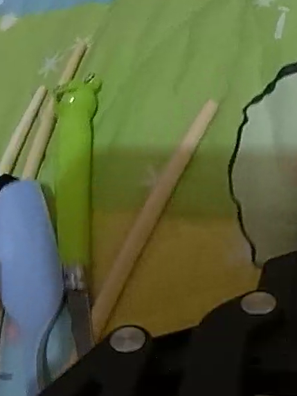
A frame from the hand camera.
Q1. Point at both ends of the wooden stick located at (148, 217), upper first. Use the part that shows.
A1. (214, 101) and (90, 335)

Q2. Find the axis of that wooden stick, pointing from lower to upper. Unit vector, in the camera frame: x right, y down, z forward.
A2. (0.50, -0.86, 0.15)

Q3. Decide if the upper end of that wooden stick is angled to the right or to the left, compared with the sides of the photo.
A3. Right

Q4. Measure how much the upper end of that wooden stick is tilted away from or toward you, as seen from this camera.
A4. Away by 7 deg

